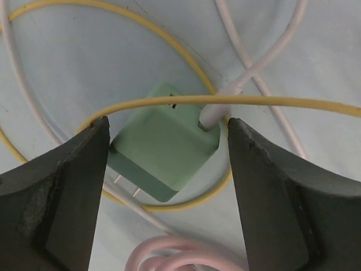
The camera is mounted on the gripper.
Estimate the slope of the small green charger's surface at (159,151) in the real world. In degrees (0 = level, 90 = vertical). 4 deg
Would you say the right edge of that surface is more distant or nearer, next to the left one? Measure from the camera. nearer
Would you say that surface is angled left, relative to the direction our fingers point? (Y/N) Y
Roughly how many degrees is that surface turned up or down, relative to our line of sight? down by 31 deg
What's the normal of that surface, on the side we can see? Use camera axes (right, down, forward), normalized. (-0.16, 0.46, -0.87)
